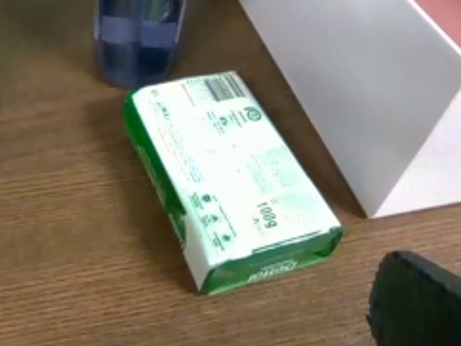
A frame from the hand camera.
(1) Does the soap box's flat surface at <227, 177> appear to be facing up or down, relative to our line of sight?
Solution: up
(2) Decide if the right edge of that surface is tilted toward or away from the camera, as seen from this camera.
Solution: away from the camera
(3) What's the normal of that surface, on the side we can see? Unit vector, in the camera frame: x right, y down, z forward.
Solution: (0.17, -0.58, -0.80)
